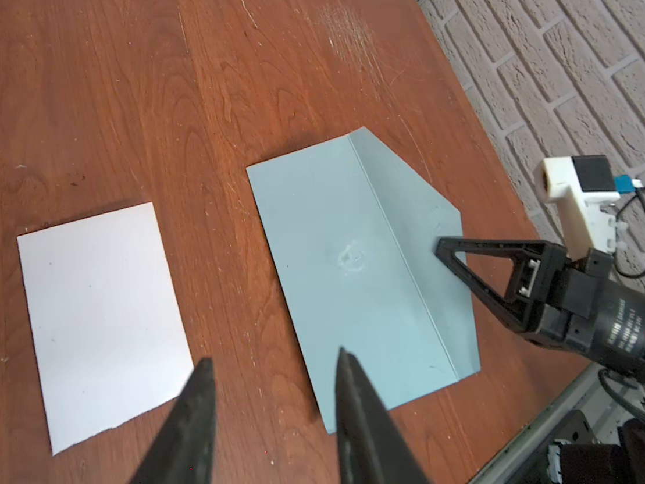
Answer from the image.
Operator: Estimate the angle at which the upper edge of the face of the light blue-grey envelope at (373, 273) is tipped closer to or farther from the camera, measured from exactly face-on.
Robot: farther by 5°
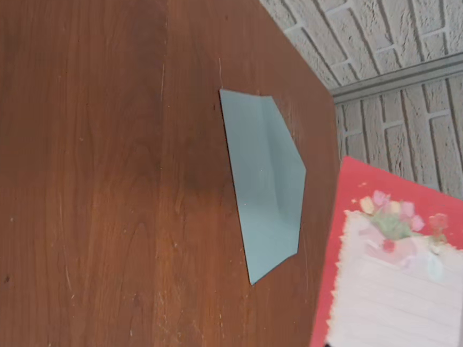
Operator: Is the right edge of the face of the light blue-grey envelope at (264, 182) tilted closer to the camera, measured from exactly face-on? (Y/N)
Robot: N
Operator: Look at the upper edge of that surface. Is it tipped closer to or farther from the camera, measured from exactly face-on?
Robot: farther
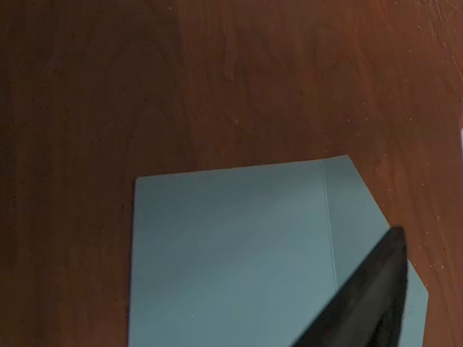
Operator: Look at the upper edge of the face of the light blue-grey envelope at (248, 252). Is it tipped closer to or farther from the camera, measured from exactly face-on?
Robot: farther
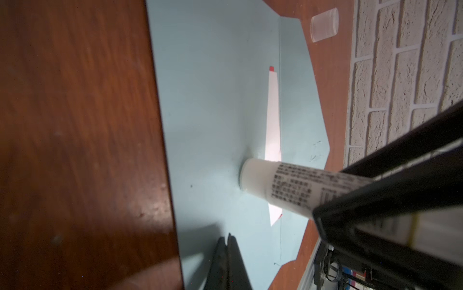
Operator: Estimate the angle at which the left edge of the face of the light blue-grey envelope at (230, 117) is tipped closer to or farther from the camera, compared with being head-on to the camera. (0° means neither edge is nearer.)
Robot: closer by 49°
